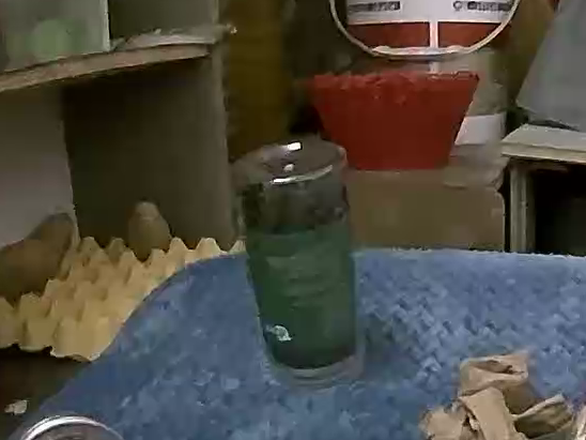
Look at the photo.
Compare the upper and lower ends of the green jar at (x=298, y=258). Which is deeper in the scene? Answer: Lower.
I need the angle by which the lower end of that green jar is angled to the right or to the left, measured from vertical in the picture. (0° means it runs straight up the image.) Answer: Right by 7 degrees.
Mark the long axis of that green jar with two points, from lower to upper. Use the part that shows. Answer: (x=314, y=377) and (x=285, y=138)
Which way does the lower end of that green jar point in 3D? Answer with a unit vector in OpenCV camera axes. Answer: x=0.12, y=0.92, z=0.36
